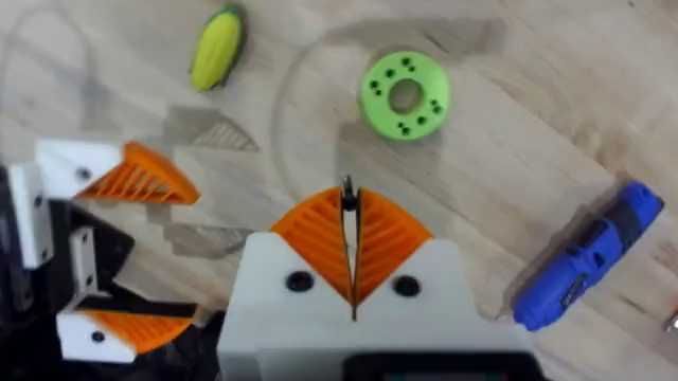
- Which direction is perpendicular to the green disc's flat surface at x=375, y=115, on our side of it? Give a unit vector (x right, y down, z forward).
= (-0.02, 0.30, -0.95)
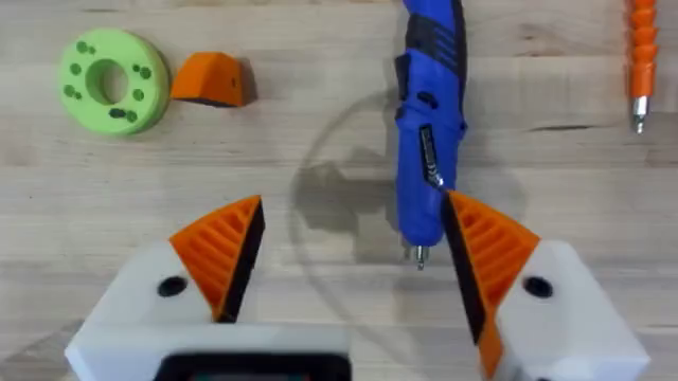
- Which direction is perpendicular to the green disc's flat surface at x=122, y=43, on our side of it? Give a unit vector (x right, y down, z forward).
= (-0.09, 0.12, -0.99)
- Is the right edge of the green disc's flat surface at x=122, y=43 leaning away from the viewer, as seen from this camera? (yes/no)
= No
